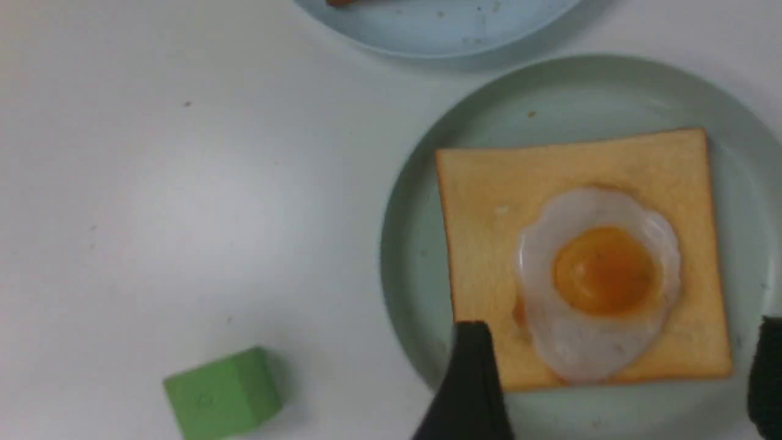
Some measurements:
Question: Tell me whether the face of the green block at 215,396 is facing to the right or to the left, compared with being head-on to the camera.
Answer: left

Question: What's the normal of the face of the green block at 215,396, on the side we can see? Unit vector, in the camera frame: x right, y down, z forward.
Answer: (-0.10, -0.06, -0.99)

